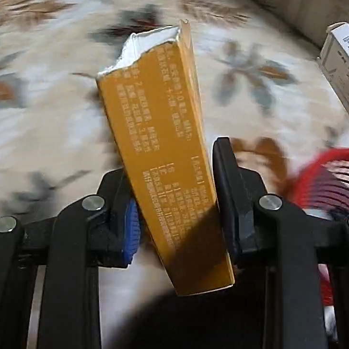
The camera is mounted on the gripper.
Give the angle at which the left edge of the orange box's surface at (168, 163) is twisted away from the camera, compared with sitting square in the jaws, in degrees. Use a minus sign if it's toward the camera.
-5
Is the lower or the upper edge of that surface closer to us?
upper
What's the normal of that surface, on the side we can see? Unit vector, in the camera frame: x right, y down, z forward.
x=0.07, y=0.49, z=-0.87
